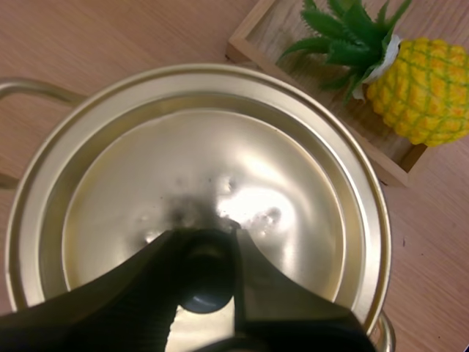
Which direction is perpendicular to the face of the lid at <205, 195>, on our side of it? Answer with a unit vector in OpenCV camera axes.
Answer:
[0.04, 0.06, -1.00]
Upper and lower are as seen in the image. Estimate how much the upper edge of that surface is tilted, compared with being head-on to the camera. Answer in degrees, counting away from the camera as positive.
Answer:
-7
